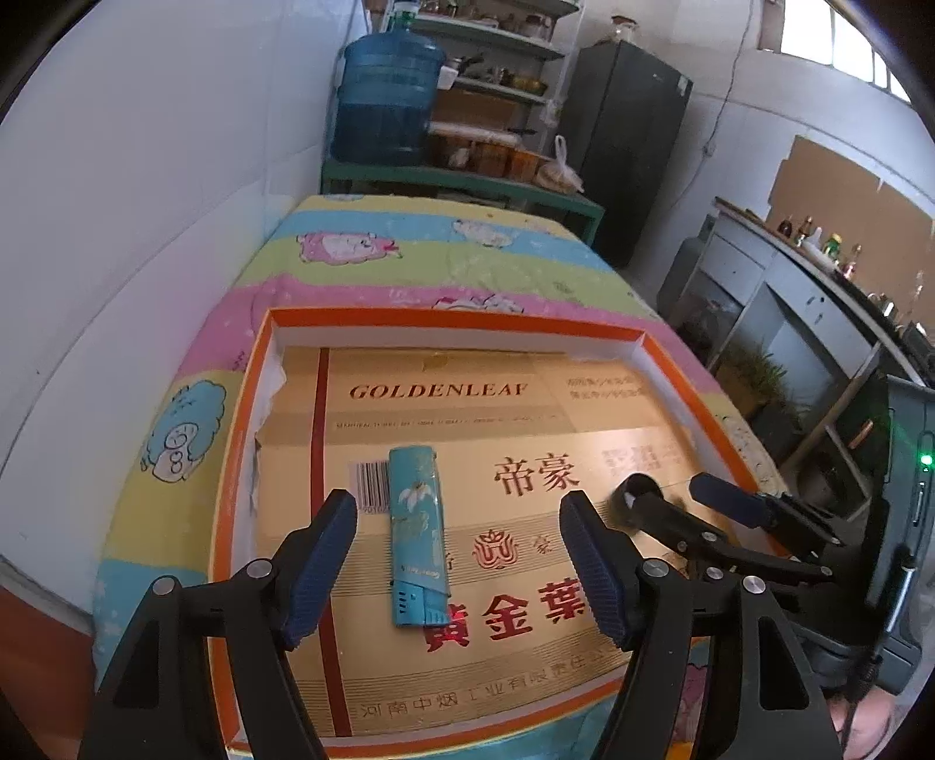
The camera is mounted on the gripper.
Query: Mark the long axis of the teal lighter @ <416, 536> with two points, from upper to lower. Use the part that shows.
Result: <412, 445> and <422, 626>
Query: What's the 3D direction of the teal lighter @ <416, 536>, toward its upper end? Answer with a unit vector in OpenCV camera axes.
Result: [-0.12, -0.73, 0.68]
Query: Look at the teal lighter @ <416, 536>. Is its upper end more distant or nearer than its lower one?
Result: More distant.
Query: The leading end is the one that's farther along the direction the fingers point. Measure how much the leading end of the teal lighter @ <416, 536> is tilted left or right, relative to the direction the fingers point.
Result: Left by 7°.
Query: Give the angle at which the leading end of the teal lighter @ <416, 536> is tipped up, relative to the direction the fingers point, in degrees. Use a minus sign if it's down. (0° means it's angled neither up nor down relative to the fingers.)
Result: 35
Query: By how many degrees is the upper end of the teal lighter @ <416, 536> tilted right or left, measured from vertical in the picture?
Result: Left by 3°.
